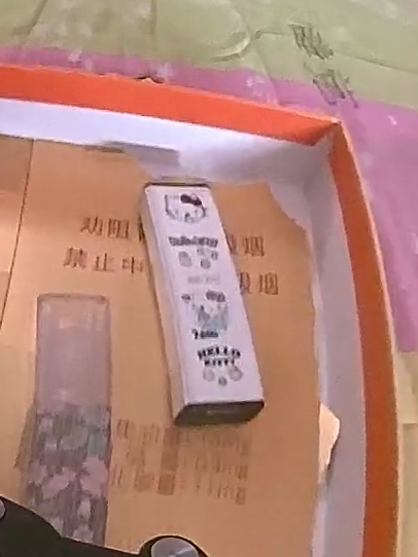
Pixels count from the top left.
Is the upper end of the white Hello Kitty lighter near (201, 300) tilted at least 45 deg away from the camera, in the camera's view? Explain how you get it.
Ends: upper (172, 176); lower (220, 426)
Axis, lower to upper (right, down, forward): (-0.20, -0.82, 0.54)
Result: nope

